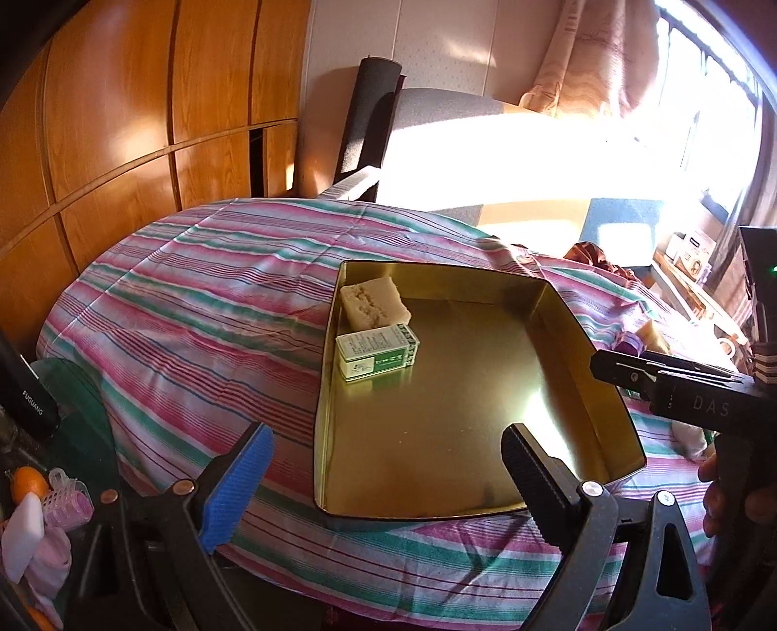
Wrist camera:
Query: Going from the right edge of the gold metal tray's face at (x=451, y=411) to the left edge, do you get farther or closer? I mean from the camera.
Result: closer
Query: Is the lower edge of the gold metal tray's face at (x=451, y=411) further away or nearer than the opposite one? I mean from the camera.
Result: nearer
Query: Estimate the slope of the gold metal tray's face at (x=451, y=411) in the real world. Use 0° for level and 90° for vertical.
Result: 0°
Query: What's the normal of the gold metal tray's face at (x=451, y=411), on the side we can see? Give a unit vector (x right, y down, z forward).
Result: (0.11, -0.76, -0.64)
